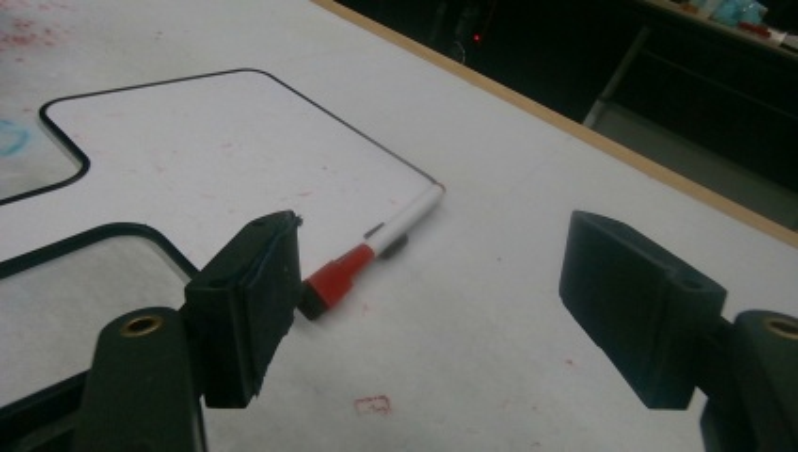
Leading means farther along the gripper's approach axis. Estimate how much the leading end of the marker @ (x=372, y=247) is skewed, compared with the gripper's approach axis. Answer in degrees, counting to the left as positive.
-29
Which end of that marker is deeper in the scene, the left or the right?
right
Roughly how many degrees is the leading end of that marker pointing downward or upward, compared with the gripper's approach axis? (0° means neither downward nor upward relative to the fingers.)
up by 10 deg
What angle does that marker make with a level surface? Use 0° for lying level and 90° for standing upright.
5 deg
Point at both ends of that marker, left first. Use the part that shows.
(x=299, y=309) and (x=443, y=187)
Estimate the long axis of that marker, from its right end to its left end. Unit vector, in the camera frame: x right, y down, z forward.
[-0.48, 0.41, -0.78]
